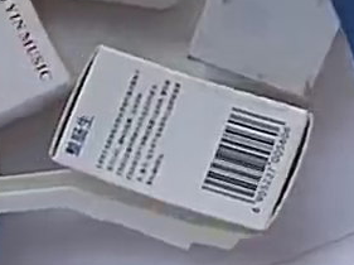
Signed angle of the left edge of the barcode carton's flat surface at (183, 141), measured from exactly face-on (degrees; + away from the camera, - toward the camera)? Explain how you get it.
Normal (right, down, forward): x=-0.07, y=0.04, z=-1.00
Result: 4

